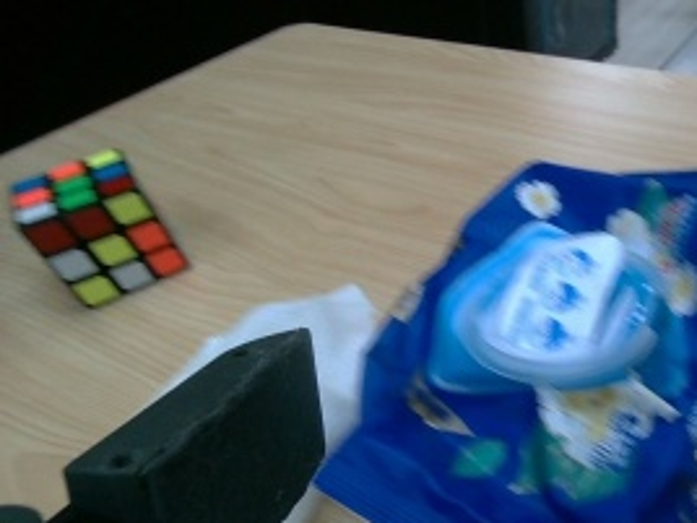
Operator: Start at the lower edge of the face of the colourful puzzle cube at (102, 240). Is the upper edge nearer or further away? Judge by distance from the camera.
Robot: Nearer
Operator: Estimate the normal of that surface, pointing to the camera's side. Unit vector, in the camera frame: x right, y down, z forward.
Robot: x=0.29, y=0.46, z=-0.84
